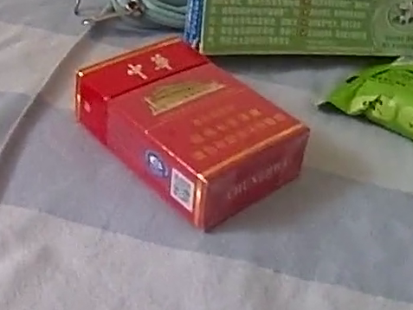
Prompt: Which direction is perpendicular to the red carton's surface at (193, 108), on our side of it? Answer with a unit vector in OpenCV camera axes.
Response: [0.09, -0.80, -0.59]

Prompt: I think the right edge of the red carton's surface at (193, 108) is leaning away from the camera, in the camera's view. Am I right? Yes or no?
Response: yes

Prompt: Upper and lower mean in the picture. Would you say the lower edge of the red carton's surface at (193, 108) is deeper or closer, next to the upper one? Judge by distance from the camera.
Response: closer

